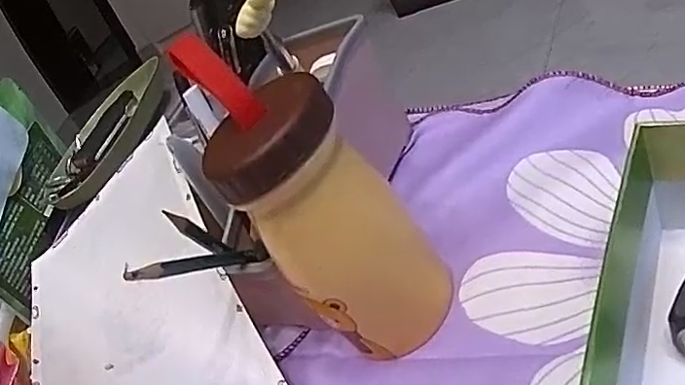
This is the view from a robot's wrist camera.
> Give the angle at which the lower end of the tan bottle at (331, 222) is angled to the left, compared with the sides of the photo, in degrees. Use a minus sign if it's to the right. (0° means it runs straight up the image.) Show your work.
Ends: lower (428, 338); upper (243, 100)
Result: -38
